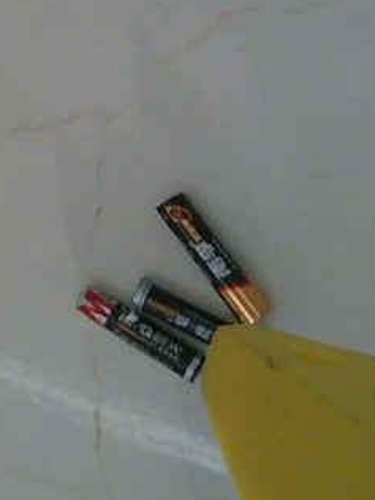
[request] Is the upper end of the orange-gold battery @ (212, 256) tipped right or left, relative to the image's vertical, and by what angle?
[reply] 37° left.
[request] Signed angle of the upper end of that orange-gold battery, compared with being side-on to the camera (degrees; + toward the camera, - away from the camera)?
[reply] 2
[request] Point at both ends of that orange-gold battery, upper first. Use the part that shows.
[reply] (169, 198) and (259, 319)
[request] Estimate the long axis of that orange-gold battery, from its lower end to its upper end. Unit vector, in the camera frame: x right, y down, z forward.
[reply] (-0.55, -0.84, -0.02)
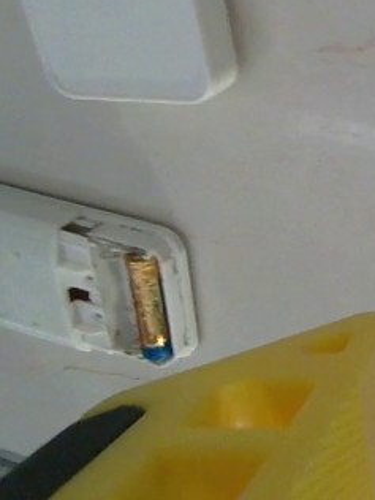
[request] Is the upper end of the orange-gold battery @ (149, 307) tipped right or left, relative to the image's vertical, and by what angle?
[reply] 11° left.
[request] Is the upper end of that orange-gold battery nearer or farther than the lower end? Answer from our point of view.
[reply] Nearer.
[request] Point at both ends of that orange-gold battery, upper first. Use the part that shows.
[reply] (138, 252) and (159, 364)
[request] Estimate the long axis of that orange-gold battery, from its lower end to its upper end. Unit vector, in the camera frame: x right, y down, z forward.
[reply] (-0.15, -0.82, -0.55)
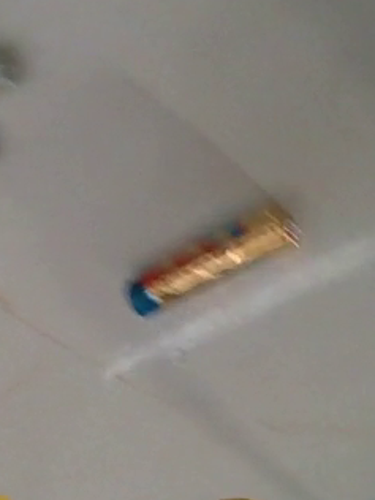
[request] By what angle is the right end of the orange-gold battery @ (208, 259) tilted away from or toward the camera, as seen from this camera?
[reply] 14° toward the camera.
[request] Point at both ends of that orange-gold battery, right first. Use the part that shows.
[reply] (291, 216) and (129, 300)
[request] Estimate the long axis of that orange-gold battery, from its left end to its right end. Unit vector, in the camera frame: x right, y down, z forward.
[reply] (0.85, -0.45, -0.25)
